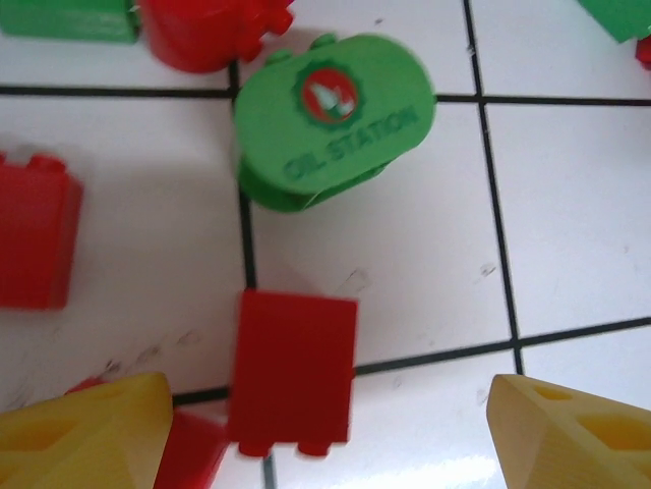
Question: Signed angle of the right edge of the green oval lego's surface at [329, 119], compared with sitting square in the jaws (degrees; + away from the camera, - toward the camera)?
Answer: 15

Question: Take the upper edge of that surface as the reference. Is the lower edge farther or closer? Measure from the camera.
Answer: closer

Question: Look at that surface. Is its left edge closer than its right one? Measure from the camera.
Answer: yep

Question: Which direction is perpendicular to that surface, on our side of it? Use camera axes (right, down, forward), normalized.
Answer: (0.25, -0.11, -0.96)

